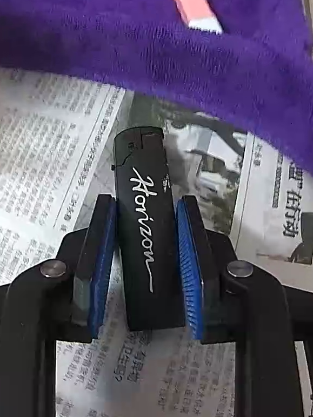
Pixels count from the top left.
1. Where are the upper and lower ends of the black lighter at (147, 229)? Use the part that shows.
(136, 127) and (158, 329)
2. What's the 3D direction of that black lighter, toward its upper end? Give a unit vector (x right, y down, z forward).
x=-0.11, y=-0.94, z=0.32
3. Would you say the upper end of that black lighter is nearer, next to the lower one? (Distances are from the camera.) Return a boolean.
False
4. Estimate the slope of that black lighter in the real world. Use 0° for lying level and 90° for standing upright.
1 deg
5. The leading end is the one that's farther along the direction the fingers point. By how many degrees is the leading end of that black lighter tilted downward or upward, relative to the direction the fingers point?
Upward by 41 deg
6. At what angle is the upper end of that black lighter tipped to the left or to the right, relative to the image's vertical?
To the left by 6 deg
